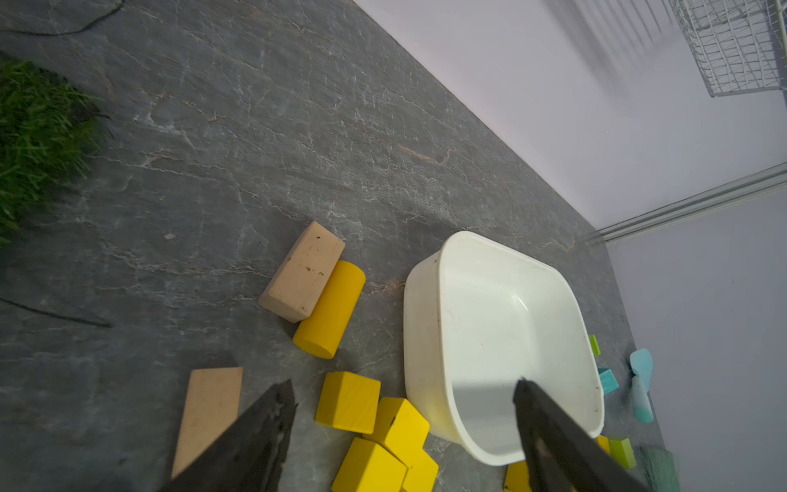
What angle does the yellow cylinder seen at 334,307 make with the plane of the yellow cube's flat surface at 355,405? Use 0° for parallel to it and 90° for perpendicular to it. 1°
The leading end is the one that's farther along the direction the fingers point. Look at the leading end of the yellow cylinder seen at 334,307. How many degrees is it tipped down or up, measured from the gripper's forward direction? up by 24°
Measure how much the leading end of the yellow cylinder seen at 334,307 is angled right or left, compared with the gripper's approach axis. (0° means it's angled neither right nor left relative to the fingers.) right by 22°
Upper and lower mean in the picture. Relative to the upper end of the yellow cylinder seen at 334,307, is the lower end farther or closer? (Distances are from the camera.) closer
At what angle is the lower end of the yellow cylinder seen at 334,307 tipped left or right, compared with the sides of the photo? left by 27°
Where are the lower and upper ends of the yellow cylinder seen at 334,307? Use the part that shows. 310,354 and 355,265
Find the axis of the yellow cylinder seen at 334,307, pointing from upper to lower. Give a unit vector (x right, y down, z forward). (-0.34, 0.74, -0.58)
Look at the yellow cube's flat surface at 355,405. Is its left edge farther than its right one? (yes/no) no
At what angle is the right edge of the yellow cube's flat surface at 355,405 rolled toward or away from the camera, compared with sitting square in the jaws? away by 37°
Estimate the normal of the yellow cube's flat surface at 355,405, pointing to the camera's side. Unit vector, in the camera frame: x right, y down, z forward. (0.59, -0.34, -0.74)
